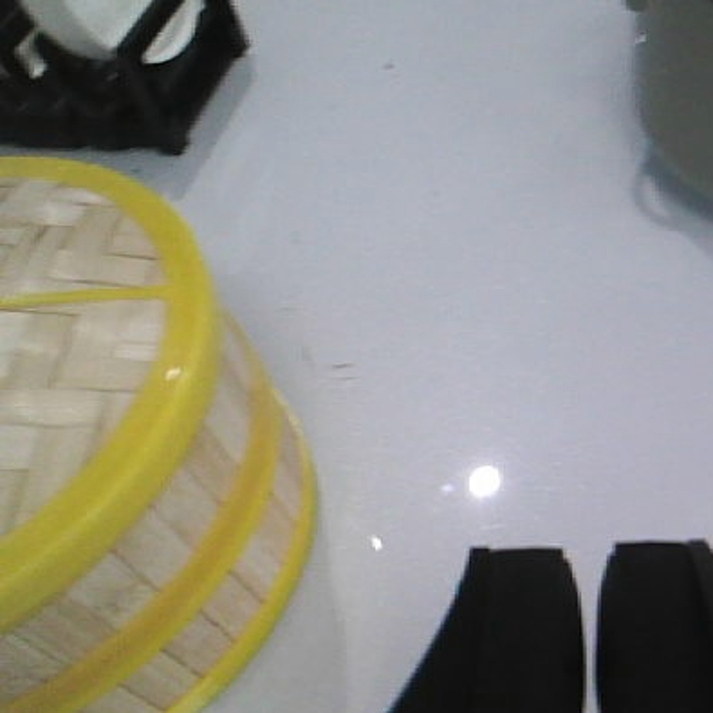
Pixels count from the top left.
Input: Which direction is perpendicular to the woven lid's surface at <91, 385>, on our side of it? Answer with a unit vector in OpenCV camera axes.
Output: [-0.04, -0.58, -0.81]
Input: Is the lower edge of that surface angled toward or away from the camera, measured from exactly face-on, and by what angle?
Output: Toward by 35°
